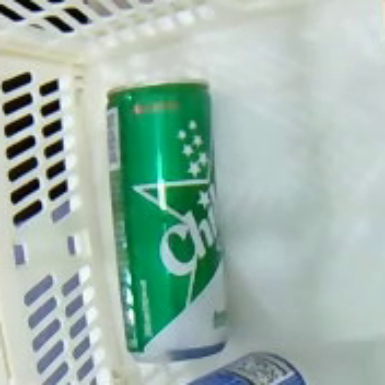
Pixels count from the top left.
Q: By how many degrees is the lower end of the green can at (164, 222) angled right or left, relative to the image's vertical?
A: 6 deg right
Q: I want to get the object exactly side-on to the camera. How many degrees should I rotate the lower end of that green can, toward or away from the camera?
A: turn it 2 deg away from the camera
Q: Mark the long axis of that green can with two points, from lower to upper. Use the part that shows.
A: (180, 359) and (153, 84)
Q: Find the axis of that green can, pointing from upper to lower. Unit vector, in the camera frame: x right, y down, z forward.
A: x=0.10, y=0.99, z=-0.06
